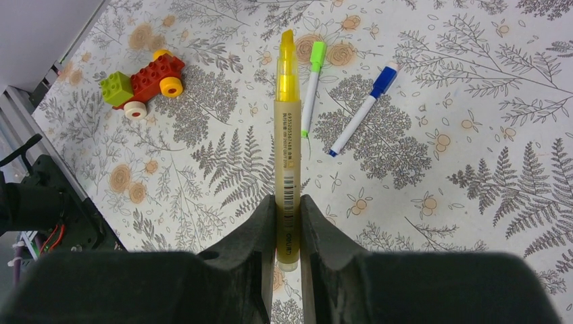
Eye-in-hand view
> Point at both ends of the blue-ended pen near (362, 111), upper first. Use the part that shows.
(397, 63) and (331, 155)
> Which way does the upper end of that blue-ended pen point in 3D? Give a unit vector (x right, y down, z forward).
x=0.57, y=-0.82, z=-0.07
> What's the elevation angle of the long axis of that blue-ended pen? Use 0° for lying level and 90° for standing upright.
2°
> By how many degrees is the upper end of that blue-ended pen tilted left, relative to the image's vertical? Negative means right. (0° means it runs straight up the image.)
-35
